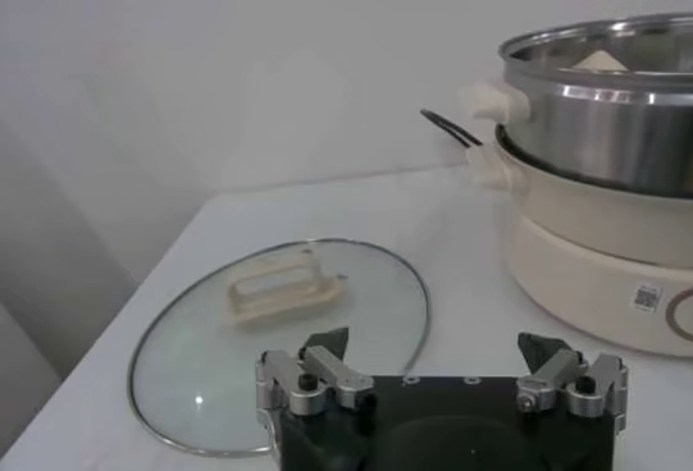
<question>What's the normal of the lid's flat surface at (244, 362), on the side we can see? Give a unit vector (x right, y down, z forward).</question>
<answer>(-0.16, -0.85, -0.50)</answer>
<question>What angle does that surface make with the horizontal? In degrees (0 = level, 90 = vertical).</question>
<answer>1°</answer>
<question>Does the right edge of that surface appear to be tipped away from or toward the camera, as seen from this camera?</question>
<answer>toward</answer>
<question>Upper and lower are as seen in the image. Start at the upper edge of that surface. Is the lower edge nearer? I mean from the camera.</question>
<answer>yes</answer>
